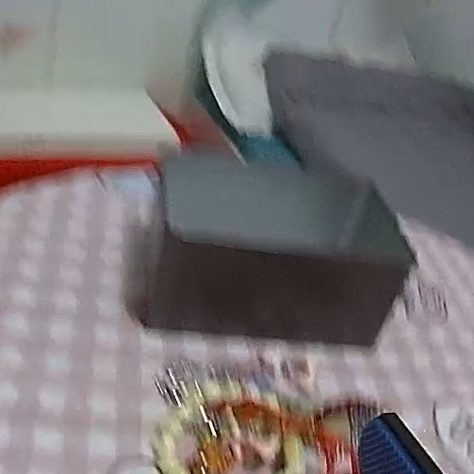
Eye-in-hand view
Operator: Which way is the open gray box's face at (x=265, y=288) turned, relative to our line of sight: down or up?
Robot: Down
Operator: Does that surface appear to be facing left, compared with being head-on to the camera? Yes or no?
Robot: No
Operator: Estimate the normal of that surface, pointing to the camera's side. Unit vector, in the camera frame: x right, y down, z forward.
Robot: (0.13, 0.56, -0.82)
